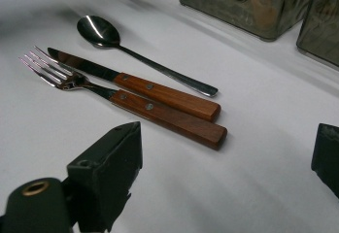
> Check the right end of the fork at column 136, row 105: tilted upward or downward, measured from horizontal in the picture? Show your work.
Ends: right column 224, row 139; left column 19, row 58
Result: Downward
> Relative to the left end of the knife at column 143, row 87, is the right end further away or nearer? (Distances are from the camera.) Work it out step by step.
Ends: right column 218, row 115; left column 47, row 51
Axis, left to right (right, down, forward): [0.79, 0.34, -0.51]
Result: Nearer
